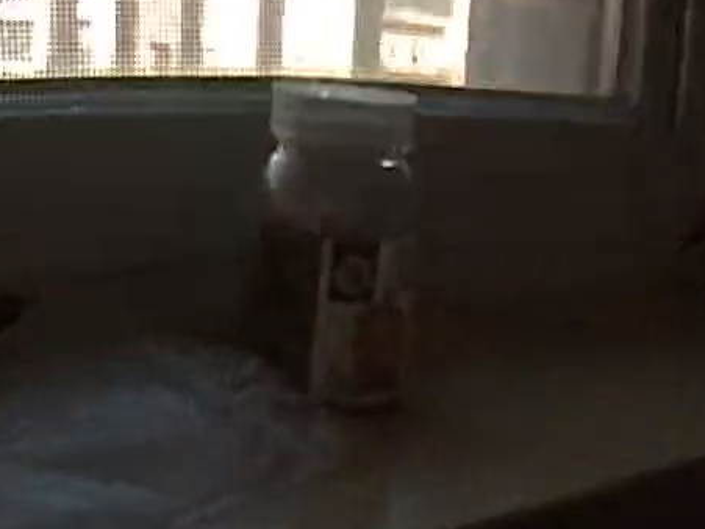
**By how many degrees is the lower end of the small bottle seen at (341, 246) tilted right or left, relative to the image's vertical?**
left by 1 deg

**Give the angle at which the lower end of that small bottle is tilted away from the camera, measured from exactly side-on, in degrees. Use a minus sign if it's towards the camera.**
-2

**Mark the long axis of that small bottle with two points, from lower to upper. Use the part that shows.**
(337, 410) and (340, 83)

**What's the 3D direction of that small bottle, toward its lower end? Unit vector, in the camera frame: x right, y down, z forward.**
(-0.02, 1.00, -0.02)

